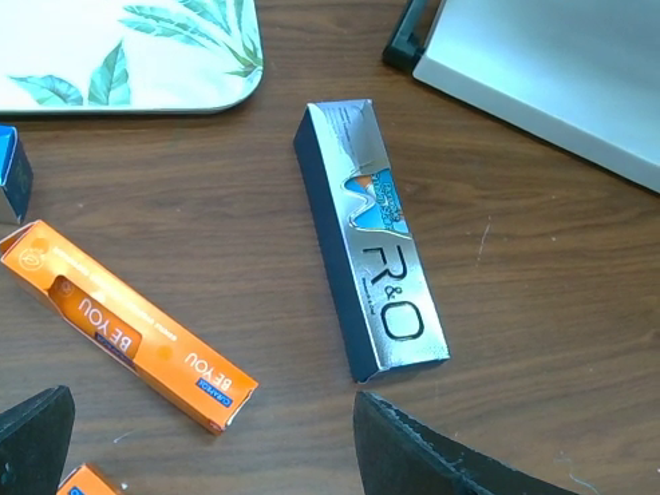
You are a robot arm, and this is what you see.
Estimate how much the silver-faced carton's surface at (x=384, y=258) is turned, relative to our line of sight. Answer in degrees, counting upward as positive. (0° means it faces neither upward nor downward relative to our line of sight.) 26
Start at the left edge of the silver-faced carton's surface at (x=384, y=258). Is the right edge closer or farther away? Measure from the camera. farther away
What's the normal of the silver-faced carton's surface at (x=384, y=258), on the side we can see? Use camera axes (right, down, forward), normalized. [0.28, -0.42, -0.86]
